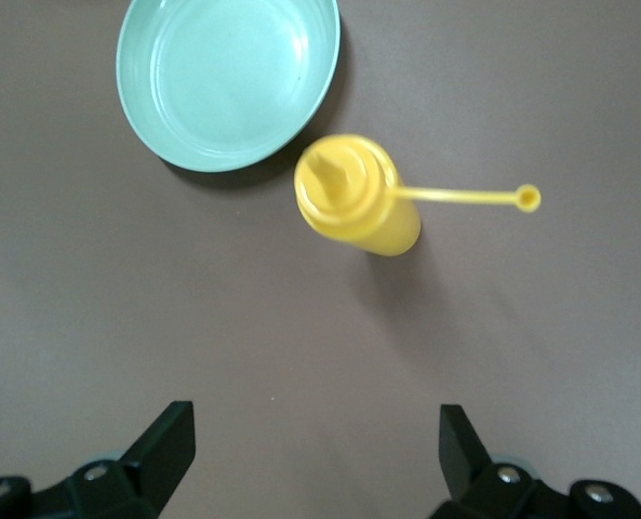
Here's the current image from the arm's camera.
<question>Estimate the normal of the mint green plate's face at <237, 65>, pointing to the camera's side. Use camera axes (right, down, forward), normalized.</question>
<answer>(-0.28, -0.06, -0.96)</answer>
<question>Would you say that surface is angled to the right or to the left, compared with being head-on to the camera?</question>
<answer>to the left</answer>
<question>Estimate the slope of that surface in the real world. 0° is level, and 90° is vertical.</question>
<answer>1 degree</answer>
